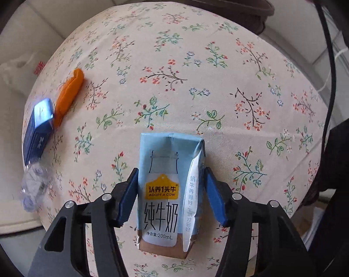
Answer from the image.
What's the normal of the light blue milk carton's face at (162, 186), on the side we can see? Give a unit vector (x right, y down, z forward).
(-0.04, -0.17, -0.98)
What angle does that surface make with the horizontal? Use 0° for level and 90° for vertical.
5°.
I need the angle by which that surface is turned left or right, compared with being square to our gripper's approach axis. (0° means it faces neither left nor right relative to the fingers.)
5° left.
